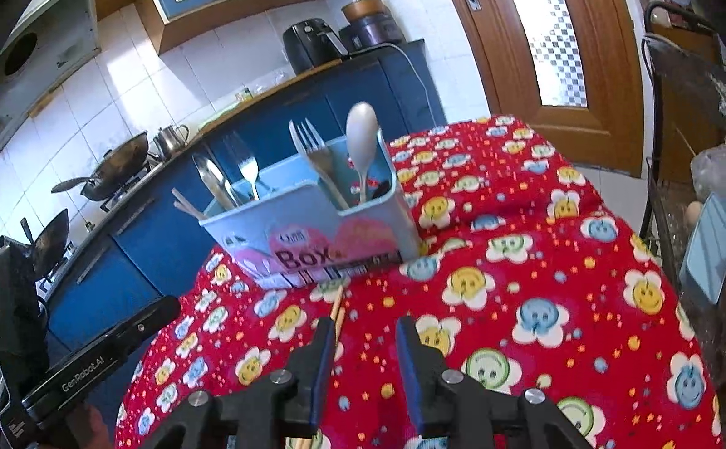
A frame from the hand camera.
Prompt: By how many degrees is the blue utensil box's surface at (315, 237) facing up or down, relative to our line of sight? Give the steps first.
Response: Normal (right, down, forward): (-0.06, 0.65, -0.76)
Result: 44 deg down

